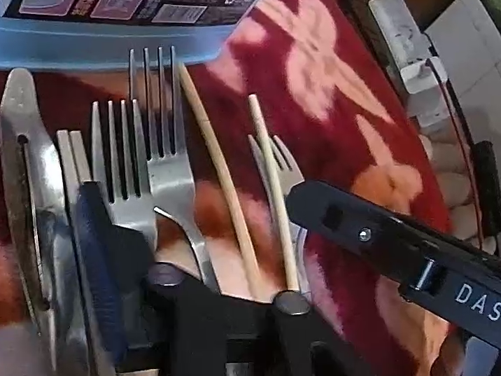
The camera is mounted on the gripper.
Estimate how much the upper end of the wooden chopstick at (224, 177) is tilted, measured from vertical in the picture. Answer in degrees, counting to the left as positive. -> 19
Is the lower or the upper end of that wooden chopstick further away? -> upper
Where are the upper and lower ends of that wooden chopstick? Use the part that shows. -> (178, 62) and (260, 295)
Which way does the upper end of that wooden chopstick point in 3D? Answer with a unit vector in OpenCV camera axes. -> [-0.36, -0.92, 0.14]
